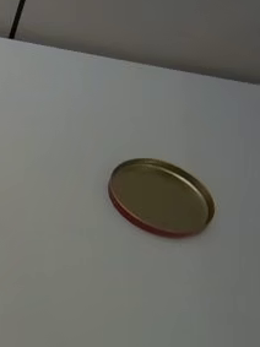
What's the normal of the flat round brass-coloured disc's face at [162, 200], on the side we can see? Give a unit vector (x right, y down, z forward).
x=0.40, y=-0.63, z=-0.67
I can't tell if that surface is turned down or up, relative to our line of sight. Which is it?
up
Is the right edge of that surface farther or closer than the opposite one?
farther
